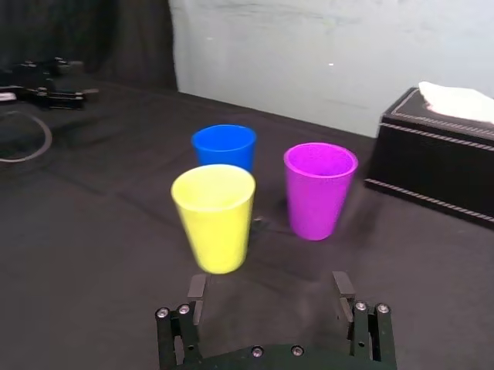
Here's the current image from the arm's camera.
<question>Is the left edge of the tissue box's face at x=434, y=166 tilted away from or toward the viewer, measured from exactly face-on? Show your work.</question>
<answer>Normal (right, down, forward): x=-0.61, y=0.47, z=-0.65
Result: away</answer>
